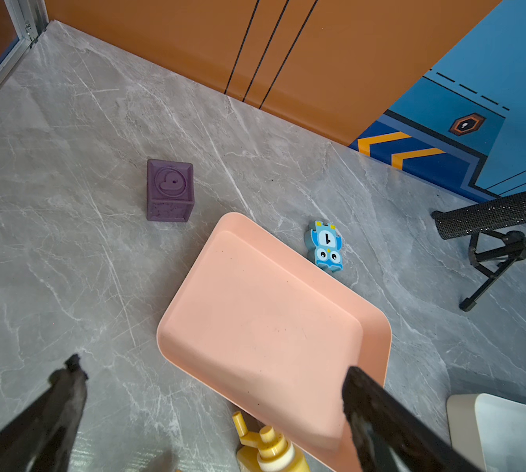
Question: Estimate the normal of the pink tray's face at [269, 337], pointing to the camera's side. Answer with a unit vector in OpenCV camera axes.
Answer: x=0.43, y=-0.35, z=-0.84

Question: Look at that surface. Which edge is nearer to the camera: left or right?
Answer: the left edge

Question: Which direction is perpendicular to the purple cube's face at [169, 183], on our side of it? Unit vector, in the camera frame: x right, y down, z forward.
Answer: x=0.39, y=-0.27, z=-0.88

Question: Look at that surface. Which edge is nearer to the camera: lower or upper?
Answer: the lower edge

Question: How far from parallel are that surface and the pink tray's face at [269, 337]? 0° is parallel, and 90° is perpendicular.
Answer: 6 degrees

